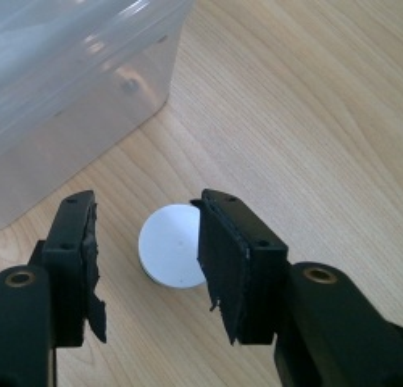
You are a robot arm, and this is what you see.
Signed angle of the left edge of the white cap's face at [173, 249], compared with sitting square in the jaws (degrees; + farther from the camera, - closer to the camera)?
6

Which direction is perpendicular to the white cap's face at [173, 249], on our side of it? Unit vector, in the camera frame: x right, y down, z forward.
(0.12, -0.27, -0.95)

